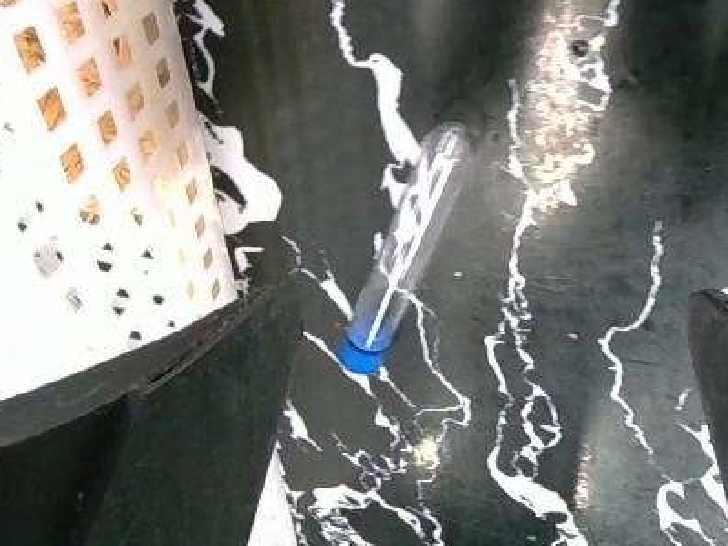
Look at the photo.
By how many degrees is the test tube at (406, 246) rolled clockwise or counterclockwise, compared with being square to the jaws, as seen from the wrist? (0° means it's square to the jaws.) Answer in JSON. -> {"direction": "CW", "degrees": 22}
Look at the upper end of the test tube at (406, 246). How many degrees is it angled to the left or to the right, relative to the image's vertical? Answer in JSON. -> {"direction": "right", "degrees": 23}
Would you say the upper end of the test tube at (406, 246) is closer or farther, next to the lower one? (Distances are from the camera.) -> closer
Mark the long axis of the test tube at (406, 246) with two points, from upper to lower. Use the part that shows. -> (458, 124) and (353, 371)
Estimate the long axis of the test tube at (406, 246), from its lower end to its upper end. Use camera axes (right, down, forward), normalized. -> (0.27, -0.70, -0.66)
